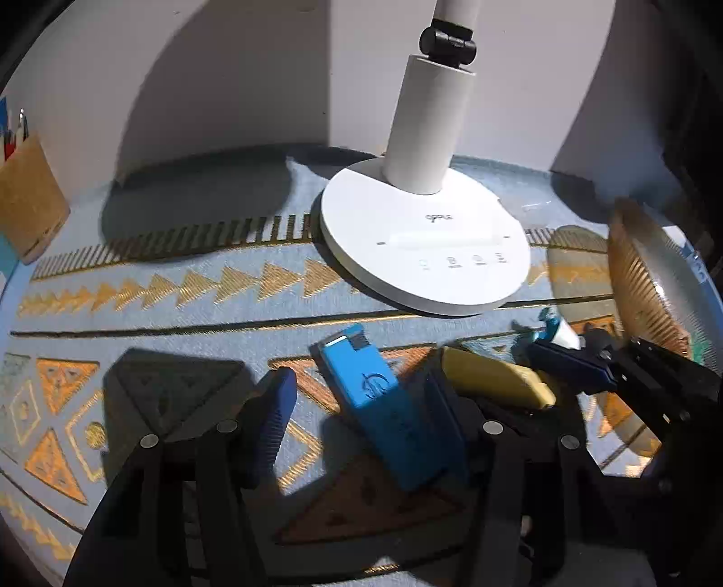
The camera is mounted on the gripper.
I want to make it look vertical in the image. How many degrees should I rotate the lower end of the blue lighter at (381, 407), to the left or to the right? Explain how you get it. Ends: lower (430, 479); upper (334, 333)
Result: Turn it 33° to the left
